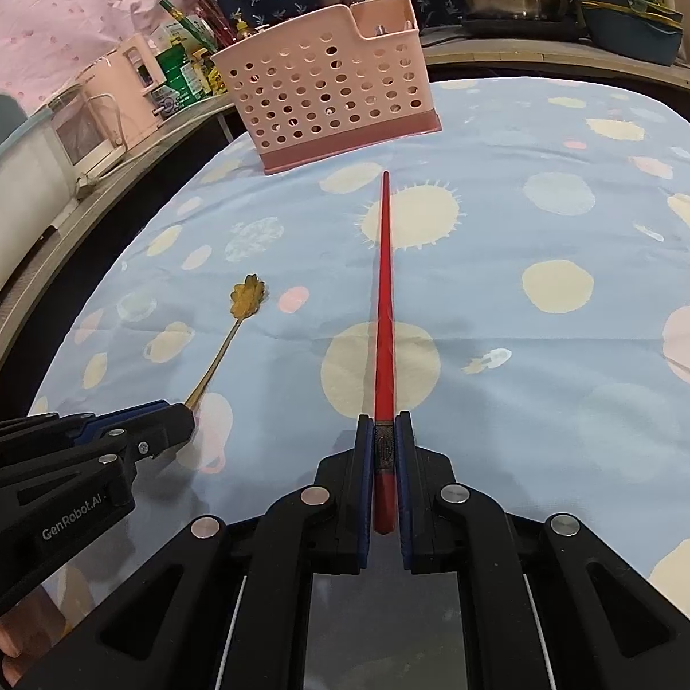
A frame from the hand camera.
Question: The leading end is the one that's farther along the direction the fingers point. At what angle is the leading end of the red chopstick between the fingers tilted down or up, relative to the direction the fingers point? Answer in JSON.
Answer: {"direction": "up", "degrees": 35}

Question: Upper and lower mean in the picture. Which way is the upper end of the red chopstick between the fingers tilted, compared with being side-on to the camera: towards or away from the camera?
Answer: Away

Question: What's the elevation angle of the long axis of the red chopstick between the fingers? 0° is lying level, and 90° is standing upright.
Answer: 3 degrees

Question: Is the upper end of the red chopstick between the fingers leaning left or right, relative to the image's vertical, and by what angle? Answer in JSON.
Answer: {"direction": "none", "degrees": 0}

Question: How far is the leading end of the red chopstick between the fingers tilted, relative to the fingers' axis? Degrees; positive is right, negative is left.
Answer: 0

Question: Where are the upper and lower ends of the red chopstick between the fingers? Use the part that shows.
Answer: (385, 171) and (385, 533)

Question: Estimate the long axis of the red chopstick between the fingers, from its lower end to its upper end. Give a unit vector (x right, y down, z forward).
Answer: (0.07, -0.78, 0.62)

